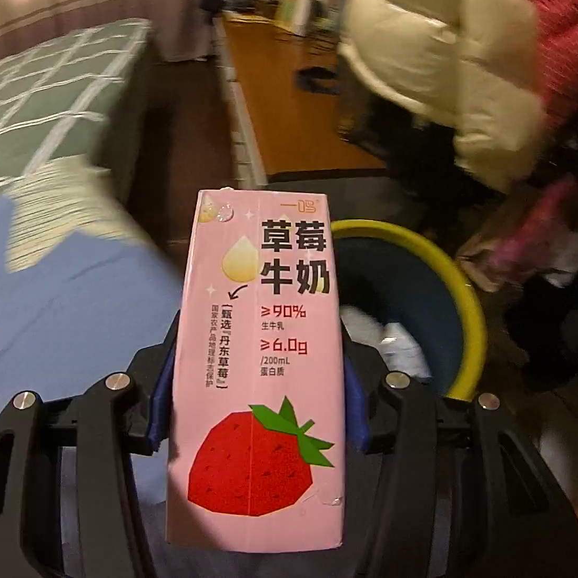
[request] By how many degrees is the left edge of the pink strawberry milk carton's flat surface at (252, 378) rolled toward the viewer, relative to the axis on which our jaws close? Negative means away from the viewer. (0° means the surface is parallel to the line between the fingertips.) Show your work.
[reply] Normal (right, down, forward): (0.09, -0.45, -0.89)
Line between the fingertips: (0.99, 0.00, 0.13)
Result: -1
